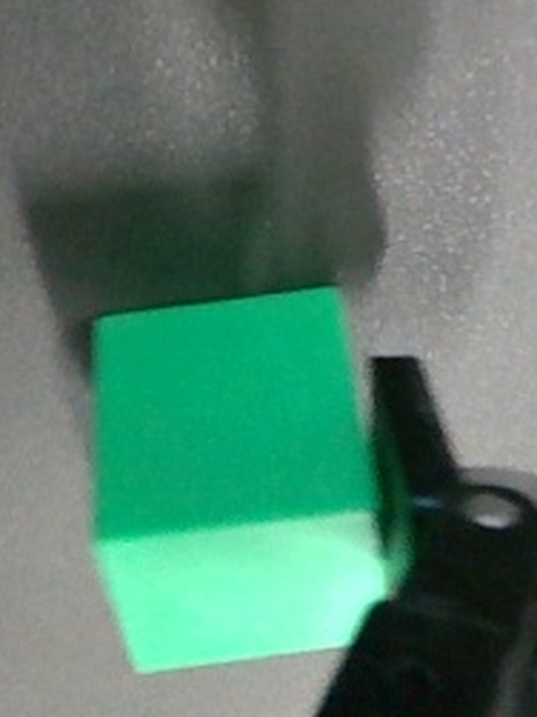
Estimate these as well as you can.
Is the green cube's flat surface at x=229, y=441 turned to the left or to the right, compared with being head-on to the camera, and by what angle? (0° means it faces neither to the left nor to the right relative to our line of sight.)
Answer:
5° left
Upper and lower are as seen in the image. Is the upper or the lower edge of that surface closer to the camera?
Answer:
Lower
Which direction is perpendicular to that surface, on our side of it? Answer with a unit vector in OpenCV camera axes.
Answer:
x=-0.05, y=-0.53, z=-0.85
